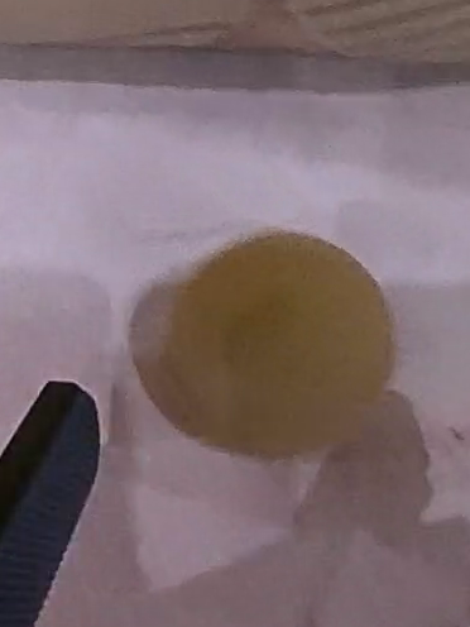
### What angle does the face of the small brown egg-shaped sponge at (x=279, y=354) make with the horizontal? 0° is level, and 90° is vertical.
4 degrees

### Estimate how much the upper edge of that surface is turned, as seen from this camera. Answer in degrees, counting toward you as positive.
-6

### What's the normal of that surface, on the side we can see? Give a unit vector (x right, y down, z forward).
x=-0.02, y=-0.16, z=-0.99

